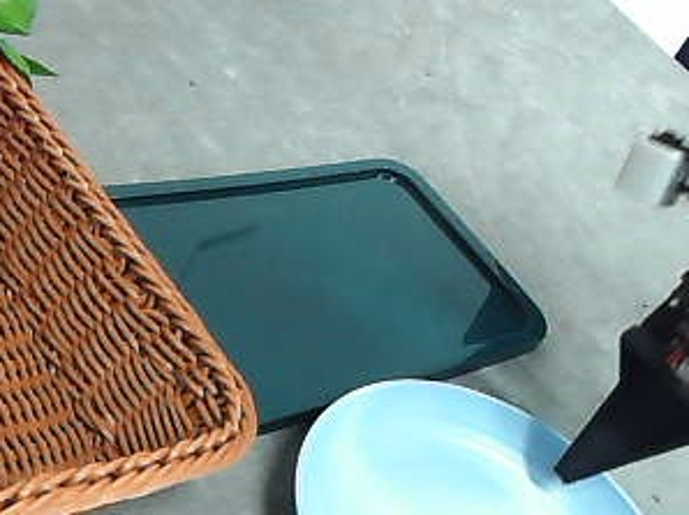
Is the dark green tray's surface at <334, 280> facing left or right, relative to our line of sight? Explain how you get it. Normal (right, down, forward): x=0.43, y=-0.73, z=-0.54
Result: right
